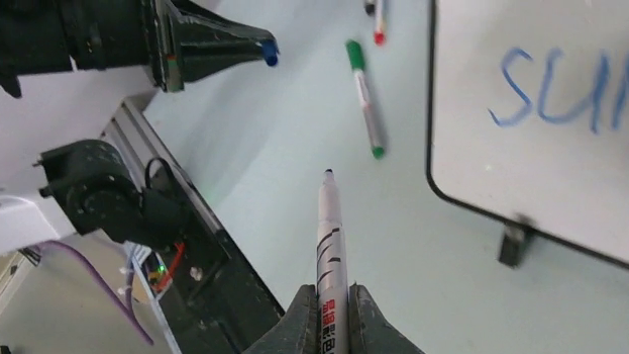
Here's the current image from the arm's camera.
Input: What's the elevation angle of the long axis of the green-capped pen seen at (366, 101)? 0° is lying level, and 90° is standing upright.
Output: 0°
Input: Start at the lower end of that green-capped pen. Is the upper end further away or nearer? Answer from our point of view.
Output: further away
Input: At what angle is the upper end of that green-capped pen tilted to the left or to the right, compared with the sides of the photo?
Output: to the left by 13°
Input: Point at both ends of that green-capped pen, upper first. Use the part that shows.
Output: (351, 39) and (379, 158)
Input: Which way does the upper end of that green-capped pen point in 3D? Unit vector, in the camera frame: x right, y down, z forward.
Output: [-0.12, -0.83, 0.55]
